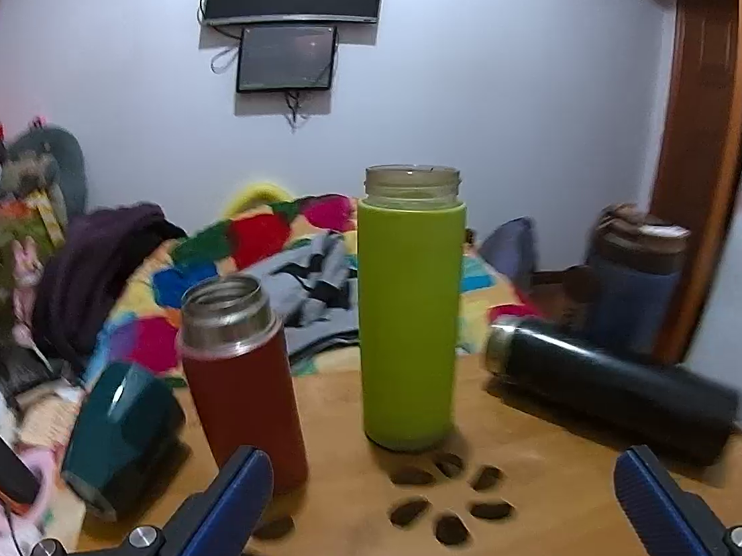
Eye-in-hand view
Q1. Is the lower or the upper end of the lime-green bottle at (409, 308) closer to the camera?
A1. The upper end.

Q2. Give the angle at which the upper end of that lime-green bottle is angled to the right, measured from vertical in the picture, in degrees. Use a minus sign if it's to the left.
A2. 3

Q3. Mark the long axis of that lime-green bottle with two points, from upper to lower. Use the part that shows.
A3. (418, 166) and (403, 451)

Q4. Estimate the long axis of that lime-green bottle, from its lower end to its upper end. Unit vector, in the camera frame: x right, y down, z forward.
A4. (0.01, -0.94, -0.33)

